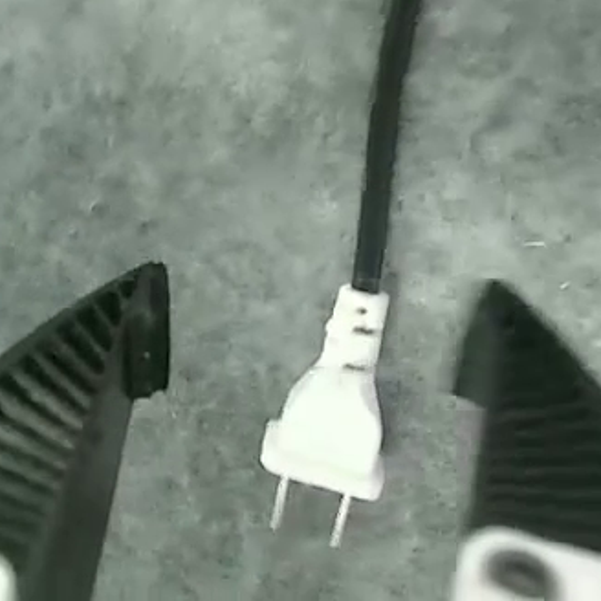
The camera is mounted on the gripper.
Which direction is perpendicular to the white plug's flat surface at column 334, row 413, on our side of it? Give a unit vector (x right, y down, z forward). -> [-0.16, 0.18, -0.97]
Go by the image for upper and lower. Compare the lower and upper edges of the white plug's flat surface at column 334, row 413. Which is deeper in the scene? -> The lower edge
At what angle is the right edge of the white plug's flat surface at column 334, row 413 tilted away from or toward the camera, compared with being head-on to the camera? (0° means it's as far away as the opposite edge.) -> 7° toward the camera
